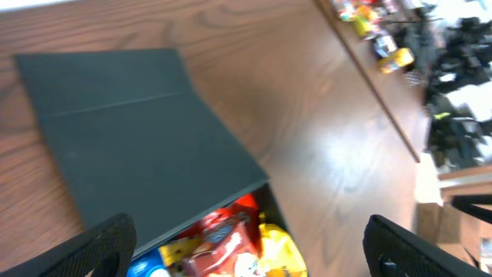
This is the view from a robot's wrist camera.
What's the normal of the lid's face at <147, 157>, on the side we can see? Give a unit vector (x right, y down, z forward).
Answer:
(0.27, -0.65, -0.71)
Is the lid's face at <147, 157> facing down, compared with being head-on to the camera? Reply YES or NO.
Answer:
NO
